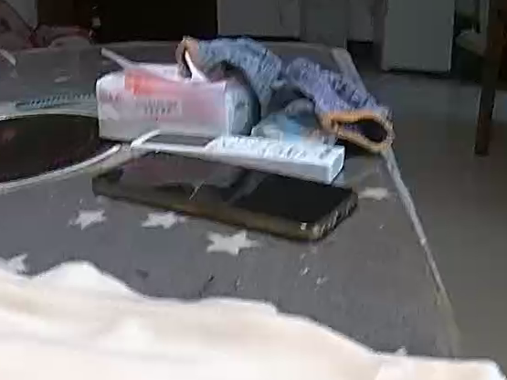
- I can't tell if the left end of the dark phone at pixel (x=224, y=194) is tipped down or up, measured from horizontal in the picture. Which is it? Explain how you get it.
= Ends: left (x=94, y=170); right (x=353, y=223)
Result: up
